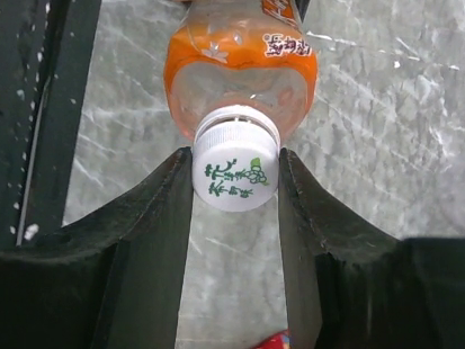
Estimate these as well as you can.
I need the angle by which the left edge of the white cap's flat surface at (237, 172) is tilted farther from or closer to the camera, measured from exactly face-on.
3 degrees closer to the camera

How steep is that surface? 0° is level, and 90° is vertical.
17 degrees

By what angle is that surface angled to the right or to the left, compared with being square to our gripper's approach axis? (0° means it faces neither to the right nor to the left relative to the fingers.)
6 degrees to the right

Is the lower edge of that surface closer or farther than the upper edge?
farther

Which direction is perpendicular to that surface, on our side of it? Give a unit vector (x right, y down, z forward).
[0.04, 0.54, -0.84]

